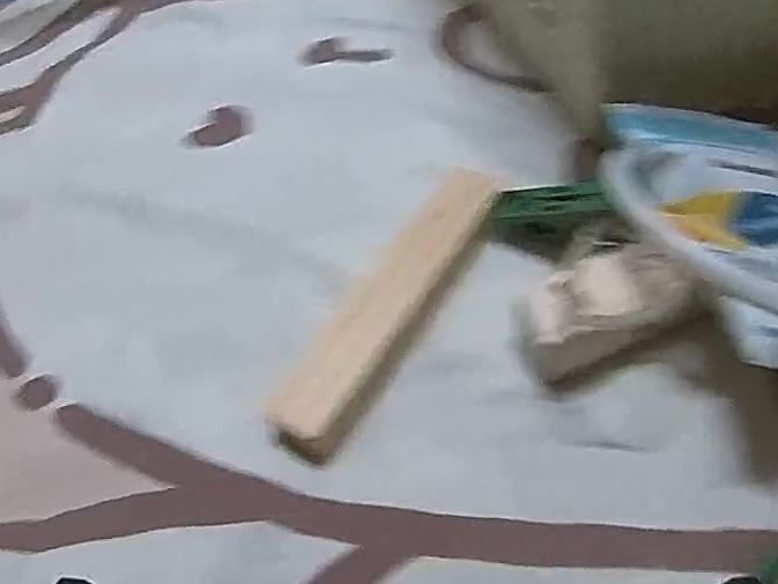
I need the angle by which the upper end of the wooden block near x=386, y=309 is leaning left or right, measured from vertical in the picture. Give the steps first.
Ends: upper x=484, y=173; lower x=290, y=446
Result: 35 degrees right

